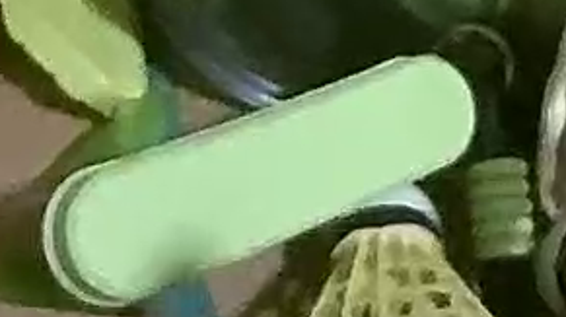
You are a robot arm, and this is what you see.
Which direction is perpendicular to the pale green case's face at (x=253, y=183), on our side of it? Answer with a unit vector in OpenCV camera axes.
x=0.53, y=-0.18, z=-0.83
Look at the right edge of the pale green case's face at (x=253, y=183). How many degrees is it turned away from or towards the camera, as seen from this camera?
31° away
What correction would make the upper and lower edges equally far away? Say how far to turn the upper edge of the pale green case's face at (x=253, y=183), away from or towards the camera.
Turn it 11° towards the camera
